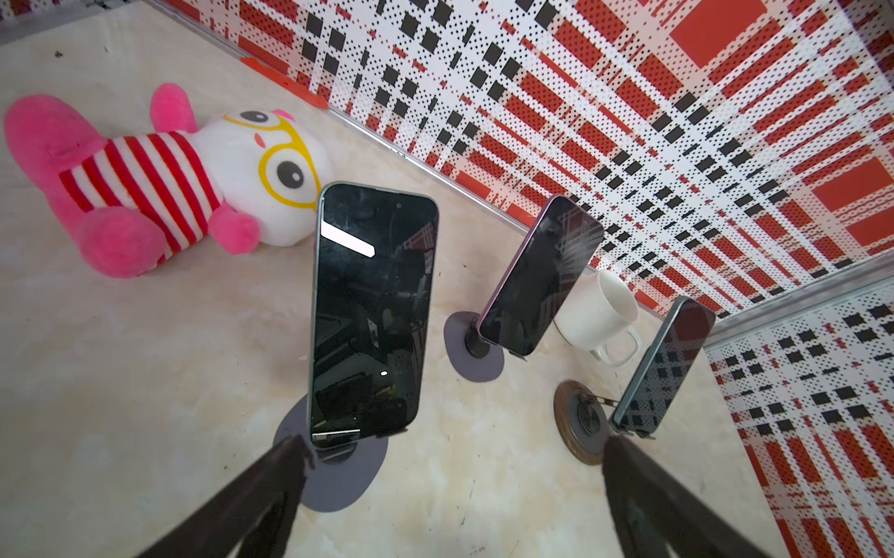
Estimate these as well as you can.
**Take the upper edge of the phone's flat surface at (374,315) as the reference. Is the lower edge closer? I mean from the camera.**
No

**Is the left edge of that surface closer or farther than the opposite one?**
Closer

